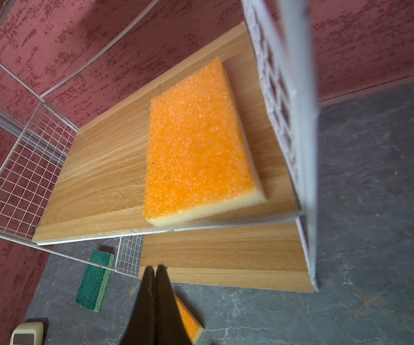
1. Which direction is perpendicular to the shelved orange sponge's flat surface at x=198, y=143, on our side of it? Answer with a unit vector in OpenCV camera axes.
[-0.39, -0.45, -0.80]
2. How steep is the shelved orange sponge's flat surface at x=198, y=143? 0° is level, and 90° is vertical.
2 degrees
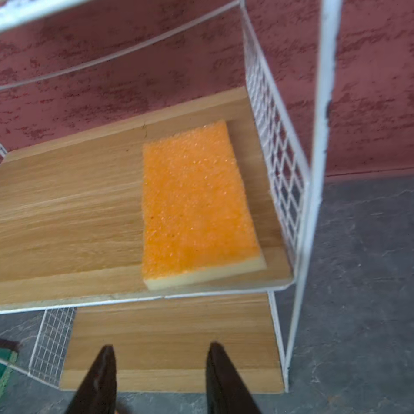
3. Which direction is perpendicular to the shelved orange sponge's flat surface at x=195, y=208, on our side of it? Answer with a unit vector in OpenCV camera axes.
[-0.17, -0.59, -0.79]
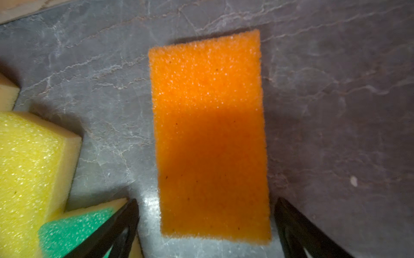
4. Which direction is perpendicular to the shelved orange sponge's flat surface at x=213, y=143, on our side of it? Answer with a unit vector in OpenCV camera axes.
[-0.17, 0.04, -0.99]
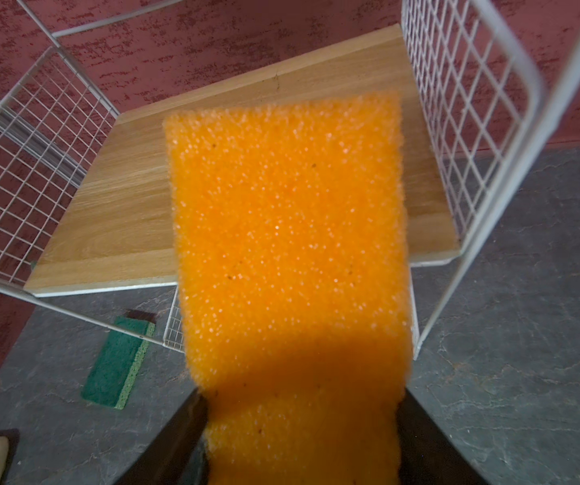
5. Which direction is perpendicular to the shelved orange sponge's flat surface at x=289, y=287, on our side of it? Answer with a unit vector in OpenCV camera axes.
[-0.09, 0.02, -1.00]
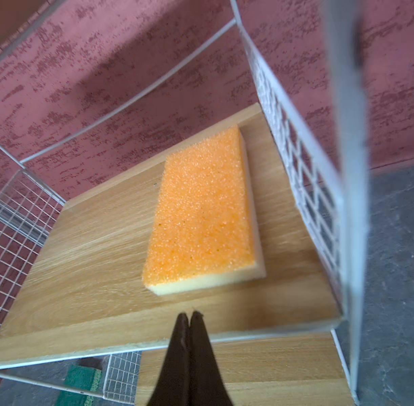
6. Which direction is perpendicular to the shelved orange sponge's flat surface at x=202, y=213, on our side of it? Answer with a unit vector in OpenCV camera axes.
[-0.44, -0.60, -0.67]
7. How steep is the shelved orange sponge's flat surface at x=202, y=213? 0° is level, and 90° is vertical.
1 degree
